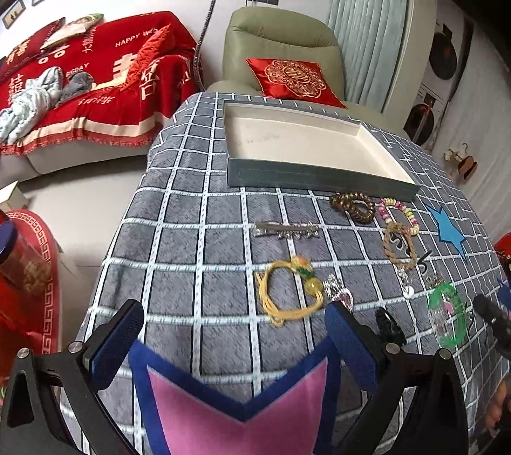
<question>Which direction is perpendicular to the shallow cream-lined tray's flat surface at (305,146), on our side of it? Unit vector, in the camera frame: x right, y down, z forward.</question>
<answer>(0.16, -0.64, -0.75)</answer>
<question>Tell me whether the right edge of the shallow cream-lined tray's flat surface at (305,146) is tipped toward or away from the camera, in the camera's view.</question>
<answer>away from the camera</answer>
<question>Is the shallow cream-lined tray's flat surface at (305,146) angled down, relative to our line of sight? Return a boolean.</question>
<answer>false</answer>
